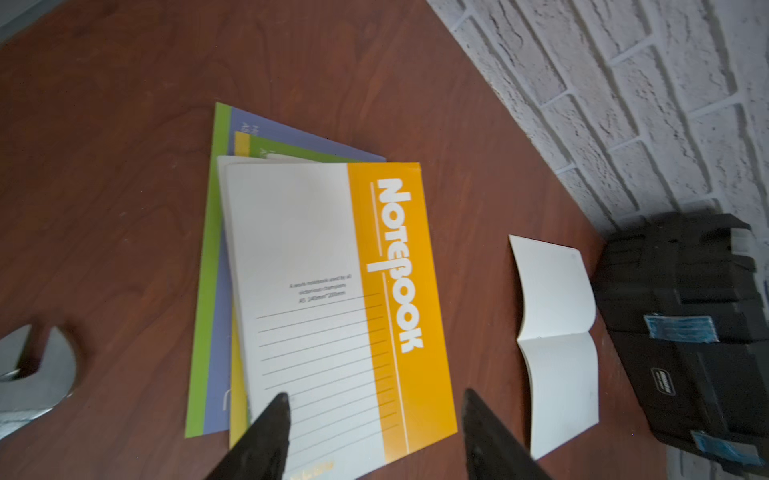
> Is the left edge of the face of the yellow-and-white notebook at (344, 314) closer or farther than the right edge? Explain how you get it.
Normal (right, down, forward): x=0.49, y=-0.13, z=-0.86
Result: closer
